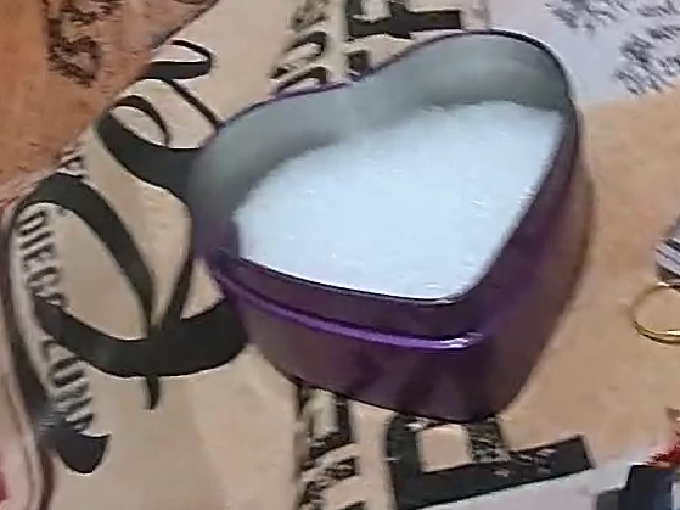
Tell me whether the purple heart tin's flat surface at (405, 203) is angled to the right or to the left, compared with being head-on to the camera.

left

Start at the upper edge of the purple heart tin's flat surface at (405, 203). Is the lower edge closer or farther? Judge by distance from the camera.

closer

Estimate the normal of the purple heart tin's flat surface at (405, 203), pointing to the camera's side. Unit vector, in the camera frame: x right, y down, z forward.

x=-0.36, y=-0.73, z=-0.58

